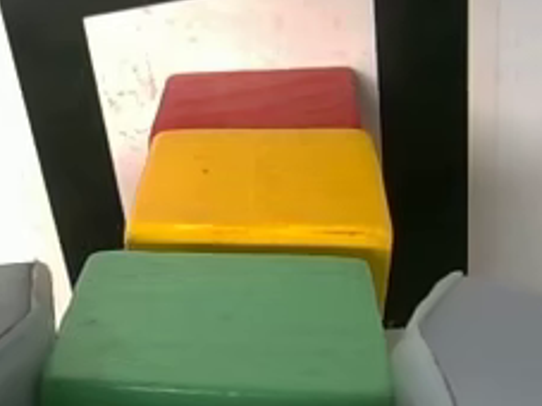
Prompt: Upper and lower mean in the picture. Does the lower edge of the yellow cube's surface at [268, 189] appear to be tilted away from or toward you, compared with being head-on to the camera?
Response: Toward.

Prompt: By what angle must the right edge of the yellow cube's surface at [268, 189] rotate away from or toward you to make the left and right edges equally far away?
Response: Turn it 4° toward me.

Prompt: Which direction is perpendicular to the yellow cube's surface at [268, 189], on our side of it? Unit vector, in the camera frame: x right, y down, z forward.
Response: (0.03, -0.91, -0.41)

